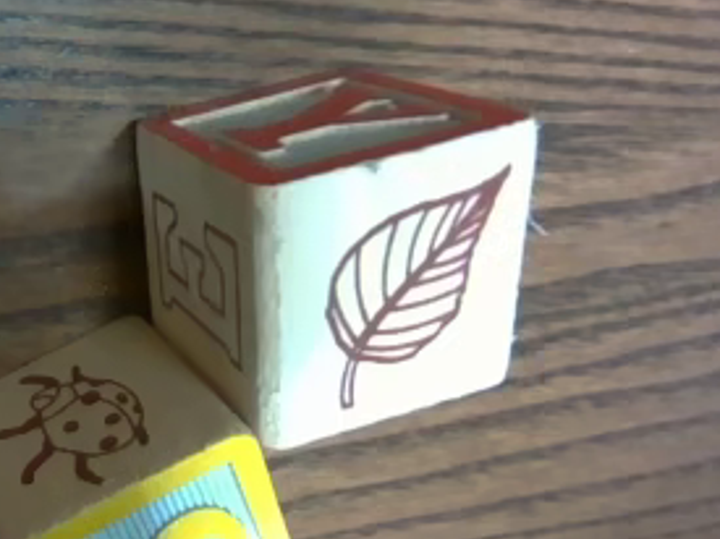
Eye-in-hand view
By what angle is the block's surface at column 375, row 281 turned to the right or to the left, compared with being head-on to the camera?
38 deg to the right

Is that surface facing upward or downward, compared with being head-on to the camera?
Downward

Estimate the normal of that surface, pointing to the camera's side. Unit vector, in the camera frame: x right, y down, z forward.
x=0.57, y=0.36, z=-0.74

